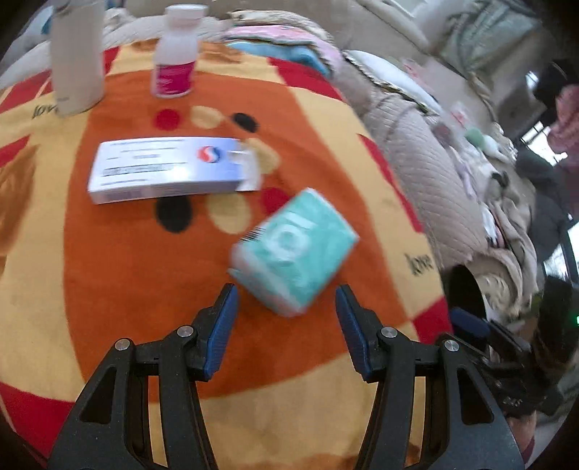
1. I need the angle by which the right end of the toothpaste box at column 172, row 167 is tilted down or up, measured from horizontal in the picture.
3 degrees up
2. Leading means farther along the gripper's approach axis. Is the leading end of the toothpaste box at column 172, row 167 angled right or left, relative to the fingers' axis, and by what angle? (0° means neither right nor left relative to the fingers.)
64 degrees right
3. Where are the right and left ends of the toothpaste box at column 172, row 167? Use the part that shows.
column 261, row 166 and column 87, row 176
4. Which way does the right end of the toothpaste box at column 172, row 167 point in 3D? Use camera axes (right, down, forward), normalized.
(0.89, -0.08, 0.46)
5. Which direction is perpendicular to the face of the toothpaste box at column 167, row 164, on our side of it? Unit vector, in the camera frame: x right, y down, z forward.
(0.40, -0.36, -0.84)
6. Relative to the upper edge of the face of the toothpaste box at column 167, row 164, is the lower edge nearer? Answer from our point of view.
yes
